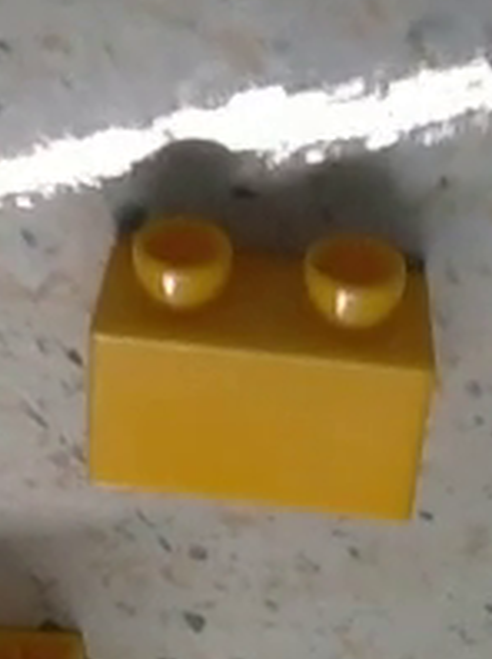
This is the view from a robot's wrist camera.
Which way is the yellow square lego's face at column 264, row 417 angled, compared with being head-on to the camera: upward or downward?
downward
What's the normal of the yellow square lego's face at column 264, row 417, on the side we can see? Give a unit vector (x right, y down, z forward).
(-0.06, 0.61, -0.79)
